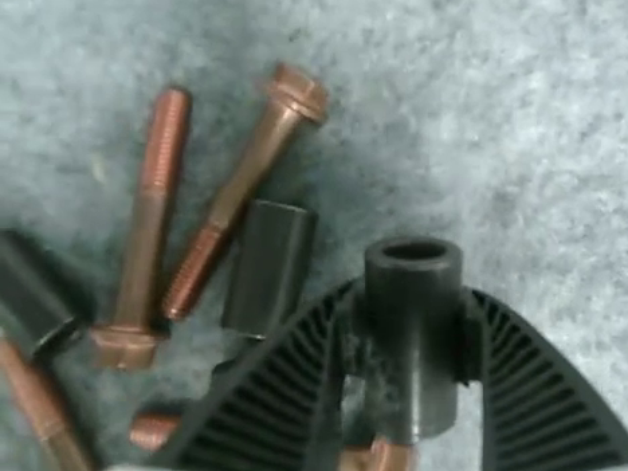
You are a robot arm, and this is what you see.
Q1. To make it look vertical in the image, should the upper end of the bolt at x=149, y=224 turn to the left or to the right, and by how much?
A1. turn it left by 11 degrees

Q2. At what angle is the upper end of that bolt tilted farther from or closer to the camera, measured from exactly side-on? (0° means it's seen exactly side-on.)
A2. farther by 3 degrees

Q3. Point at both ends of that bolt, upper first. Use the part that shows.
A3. x=175, y=88 and x=122, y=368

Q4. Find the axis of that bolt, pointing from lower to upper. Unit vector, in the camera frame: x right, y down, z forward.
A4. (0.13, -0.99, 0.06)

